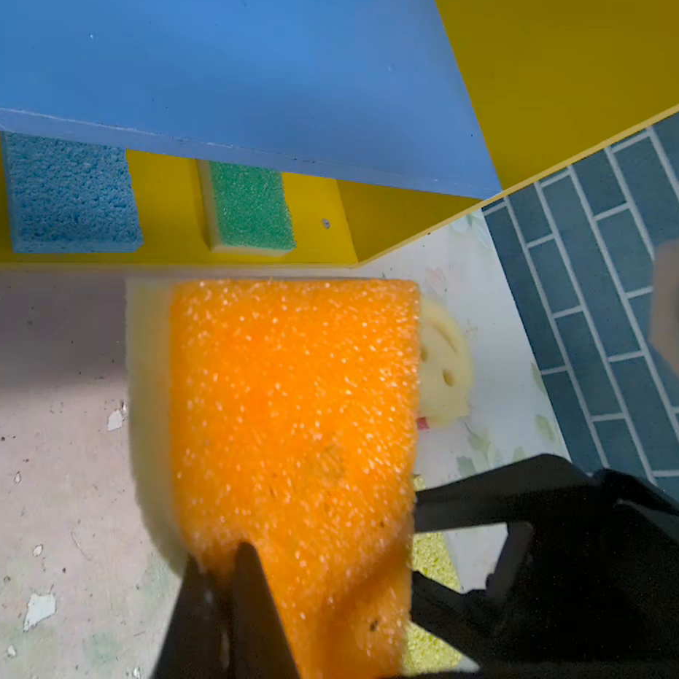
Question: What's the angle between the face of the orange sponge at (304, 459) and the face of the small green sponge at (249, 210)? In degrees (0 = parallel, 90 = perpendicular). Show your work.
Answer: Normal (right, down, forward): x=0.56, y=0.11, z=-0.82
Other normal: x=0.69, y=-0.21, z=-0.70
Result: 21 deg.

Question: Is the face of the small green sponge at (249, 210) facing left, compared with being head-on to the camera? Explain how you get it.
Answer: Normal (right, down, forward): x=0.69, y=-0.21, z=-0.70
Result: No.

